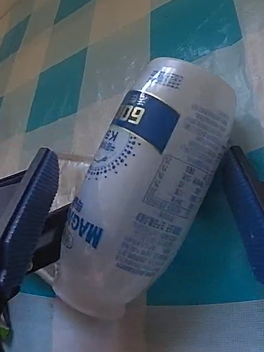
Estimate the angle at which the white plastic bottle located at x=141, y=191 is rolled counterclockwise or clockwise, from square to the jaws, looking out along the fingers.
28° CW.
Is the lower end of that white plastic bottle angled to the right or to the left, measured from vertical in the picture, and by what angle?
26° left.
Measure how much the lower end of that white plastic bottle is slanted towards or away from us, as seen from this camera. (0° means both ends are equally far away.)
6° away.
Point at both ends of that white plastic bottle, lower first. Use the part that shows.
x=80, y=311 and x=198, y=66
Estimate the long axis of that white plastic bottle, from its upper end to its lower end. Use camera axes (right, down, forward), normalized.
x=-0.43, y=0.90, z=0.06
